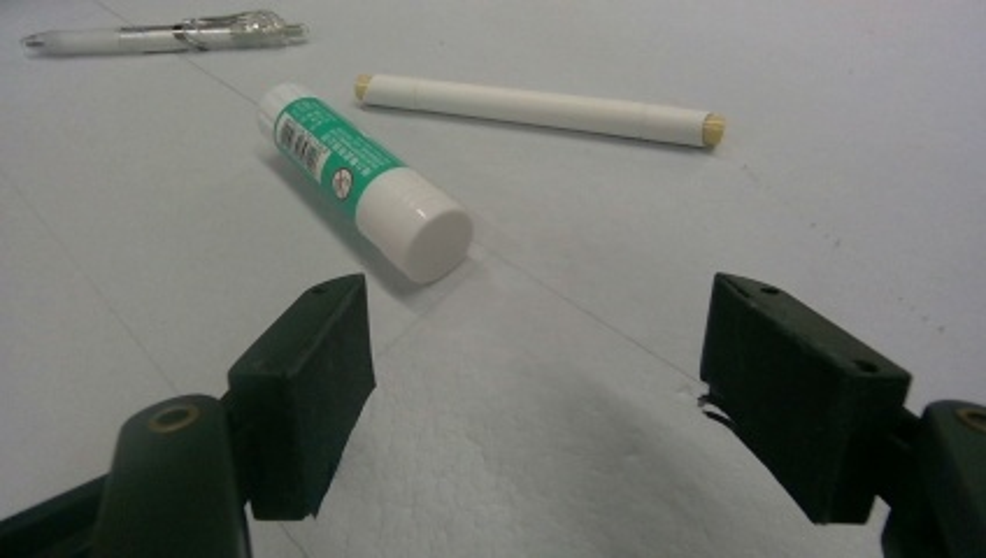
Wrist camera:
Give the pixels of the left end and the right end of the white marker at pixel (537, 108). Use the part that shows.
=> (356, 88) and (723, 131)
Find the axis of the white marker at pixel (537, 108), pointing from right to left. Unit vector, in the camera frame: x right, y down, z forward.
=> [-0.96, -0.19, 0.21]
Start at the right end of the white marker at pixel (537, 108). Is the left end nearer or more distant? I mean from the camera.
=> more distant
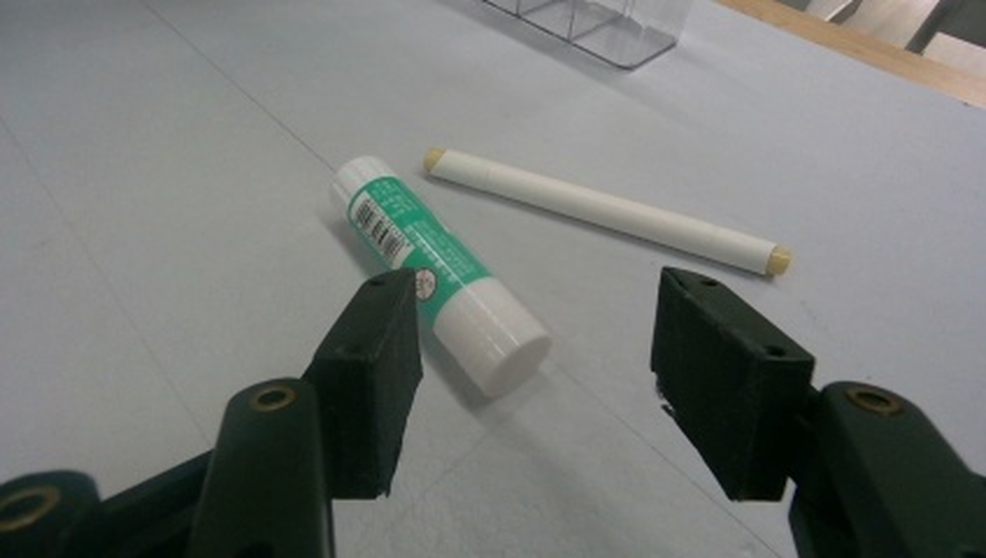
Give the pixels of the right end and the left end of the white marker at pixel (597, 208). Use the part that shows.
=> (788, 266) and (425, 156)
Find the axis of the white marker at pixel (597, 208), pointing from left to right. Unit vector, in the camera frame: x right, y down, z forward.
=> [0.93, 0.32, -0.17]
